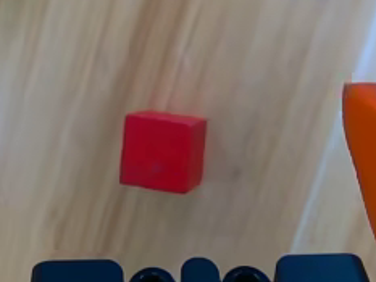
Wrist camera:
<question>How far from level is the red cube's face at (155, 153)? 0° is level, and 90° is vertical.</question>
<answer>1 degree.</answer>
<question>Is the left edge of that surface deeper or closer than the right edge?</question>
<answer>Deeper.</answer>
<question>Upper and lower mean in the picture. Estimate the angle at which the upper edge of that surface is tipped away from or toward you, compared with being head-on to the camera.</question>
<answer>Toward by 7 degrees.</answer>
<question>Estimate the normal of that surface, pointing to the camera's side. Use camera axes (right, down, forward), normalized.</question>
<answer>x=-0.23, y=0.10, z=-0.97</answer>
